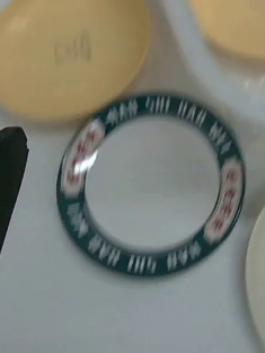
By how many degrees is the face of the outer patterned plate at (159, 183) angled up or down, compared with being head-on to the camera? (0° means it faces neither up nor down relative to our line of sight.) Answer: 17 deg up
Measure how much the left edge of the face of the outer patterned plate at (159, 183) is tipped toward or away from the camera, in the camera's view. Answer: 9 deg away
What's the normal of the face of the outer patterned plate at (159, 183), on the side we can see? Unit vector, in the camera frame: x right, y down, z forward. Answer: (-0.20, -0.30, -0.93)
